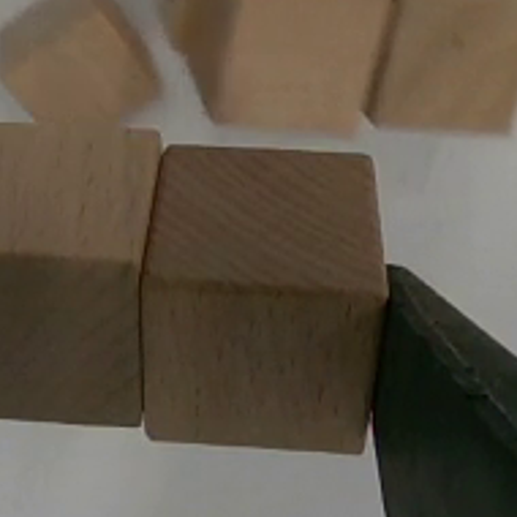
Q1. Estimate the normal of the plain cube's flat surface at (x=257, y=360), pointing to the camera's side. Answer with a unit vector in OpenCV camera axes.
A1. (-0.03, 0.63, -0.78)

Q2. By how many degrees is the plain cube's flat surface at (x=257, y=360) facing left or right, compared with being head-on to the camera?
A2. 2° left

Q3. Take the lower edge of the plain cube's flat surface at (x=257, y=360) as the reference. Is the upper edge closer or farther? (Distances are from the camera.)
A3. closer

